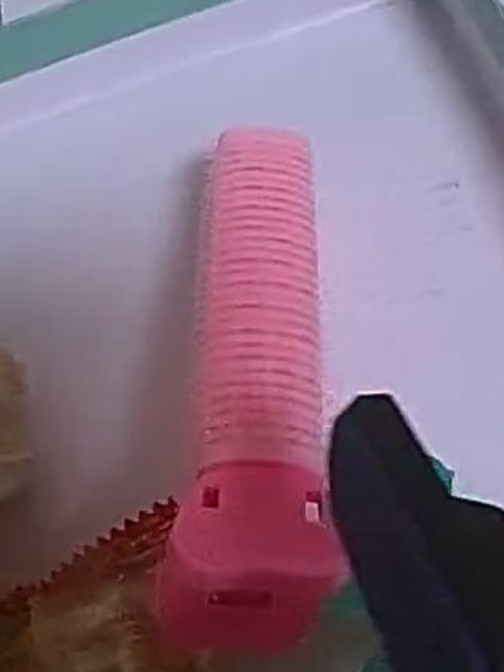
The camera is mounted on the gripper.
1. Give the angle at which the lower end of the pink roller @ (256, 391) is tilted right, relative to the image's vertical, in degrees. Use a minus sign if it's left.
-1
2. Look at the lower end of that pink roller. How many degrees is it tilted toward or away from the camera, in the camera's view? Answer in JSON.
{"direction": "toward", "degrees": 37}
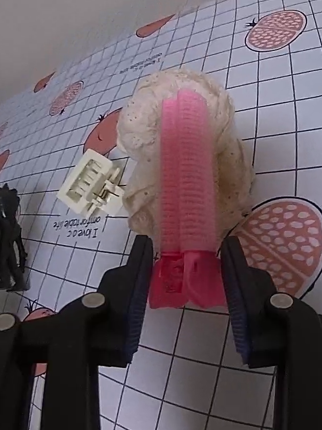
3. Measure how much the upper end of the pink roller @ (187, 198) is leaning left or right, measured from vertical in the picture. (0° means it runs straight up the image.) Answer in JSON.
{"direction": "none", "degrees": 0}
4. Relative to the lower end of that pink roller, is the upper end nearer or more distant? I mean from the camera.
more distant
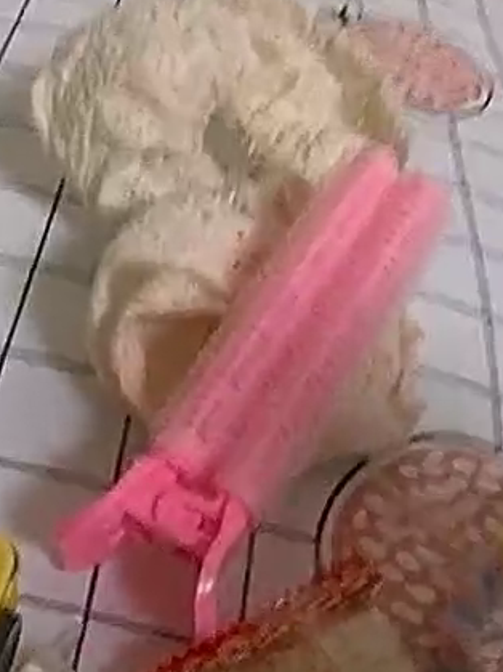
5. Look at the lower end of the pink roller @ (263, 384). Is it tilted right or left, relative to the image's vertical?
left
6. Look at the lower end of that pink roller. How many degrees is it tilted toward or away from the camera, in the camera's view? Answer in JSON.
{"direction": "toward", "degrees": 27}
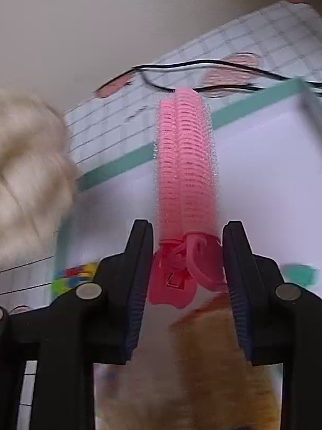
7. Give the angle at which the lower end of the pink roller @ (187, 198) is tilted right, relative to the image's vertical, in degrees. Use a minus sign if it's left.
1
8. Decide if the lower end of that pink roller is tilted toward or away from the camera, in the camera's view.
toward
